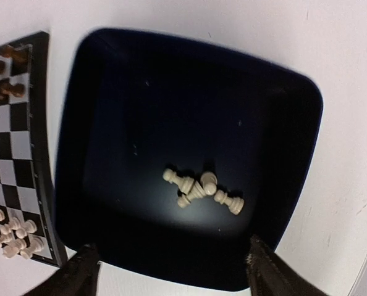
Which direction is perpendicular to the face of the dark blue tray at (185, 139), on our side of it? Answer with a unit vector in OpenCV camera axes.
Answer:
(-0.05, 0.13, -0.99)
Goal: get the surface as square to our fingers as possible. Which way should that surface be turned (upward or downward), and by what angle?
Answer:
Turn it downward by 19°
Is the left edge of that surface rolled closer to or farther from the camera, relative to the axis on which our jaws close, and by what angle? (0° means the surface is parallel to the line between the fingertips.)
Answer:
Farther from the camera by 6°
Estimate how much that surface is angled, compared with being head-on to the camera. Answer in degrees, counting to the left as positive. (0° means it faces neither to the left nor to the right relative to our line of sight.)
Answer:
2
